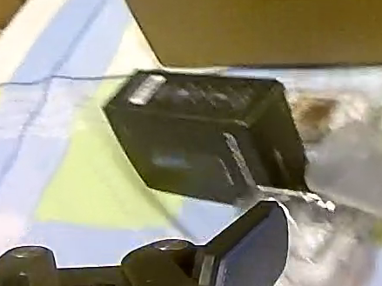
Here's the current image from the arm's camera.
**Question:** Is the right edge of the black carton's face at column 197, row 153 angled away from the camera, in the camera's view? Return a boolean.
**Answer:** false

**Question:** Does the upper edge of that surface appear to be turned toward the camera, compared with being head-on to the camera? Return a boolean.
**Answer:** true

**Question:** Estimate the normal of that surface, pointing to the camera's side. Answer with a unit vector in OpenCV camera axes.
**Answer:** [-0.53, 0.65, -0.54]

